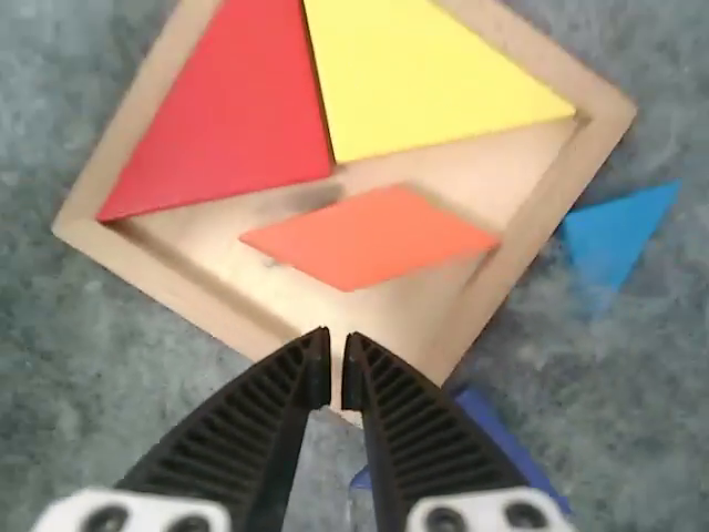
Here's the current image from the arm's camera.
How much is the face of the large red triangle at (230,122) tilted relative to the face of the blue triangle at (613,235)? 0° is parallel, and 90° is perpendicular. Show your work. Normal (right, down, forward): [-0.02, 0.15, -0.99]
Other normal: [-0.09, 0.11, -0.99]
Result: 4°
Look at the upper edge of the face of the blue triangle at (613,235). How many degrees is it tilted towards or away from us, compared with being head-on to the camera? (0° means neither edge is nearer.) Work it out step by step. Normal (right, down, forward): [-0.09, 0.11, -0.99]
Result: Towards by 4°
